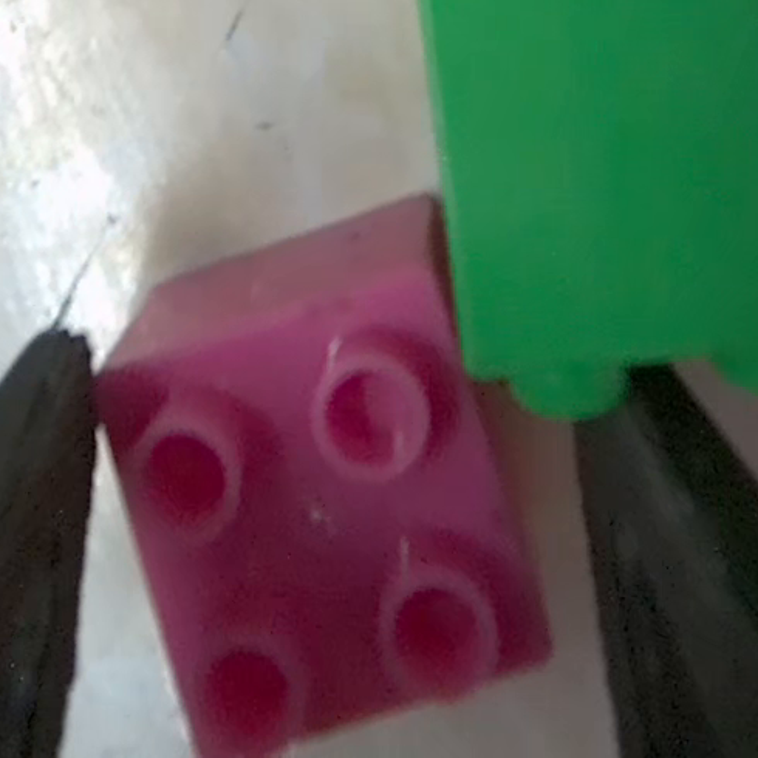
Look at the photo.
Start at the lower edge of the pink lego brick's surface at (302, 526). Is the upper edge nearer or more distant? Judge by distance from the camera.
Nearer.
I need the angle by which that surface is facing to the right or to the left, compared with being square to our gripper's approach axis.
To the left by 3 degrees.
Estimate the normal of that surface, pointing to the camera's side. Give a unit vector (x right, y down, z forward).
[-0.01, 0.37, -0.93]
